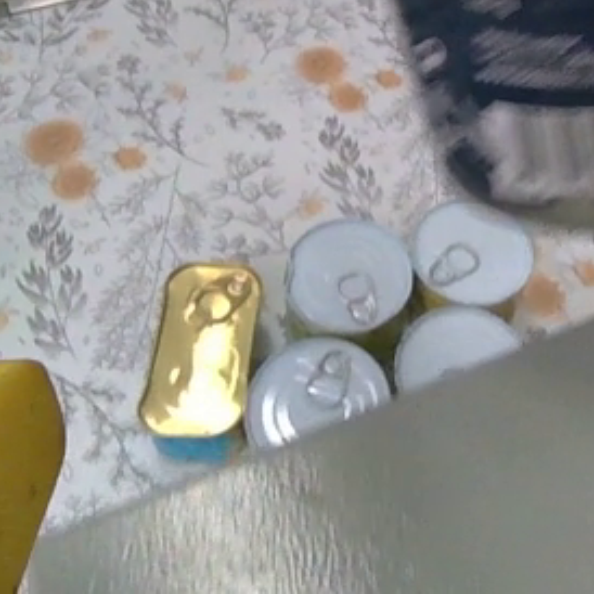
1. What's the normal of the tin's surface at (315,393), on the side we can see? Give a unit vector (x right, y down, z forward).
(-0.04, -0.46, -0.89)
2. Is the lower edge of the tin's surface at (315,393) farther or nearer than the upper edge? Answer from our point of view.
nearer
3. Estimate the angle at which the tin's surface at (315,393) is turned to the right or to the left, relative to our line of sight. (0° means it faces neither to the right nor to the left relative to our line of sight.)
2° to the left
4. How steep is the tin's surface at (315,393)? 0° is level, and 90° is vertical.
3°
